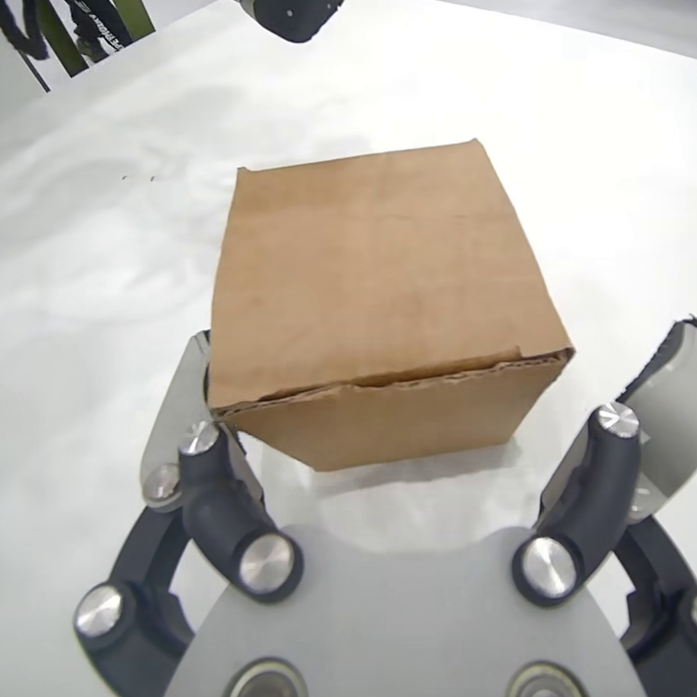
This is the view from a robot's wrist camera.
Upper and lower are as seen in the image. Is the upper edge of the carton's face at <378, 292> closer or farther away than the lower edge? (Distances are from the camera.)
farther away
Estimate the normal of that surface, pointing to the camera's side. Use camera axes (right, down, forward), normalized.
[-0.18, -0.41, -0.89]
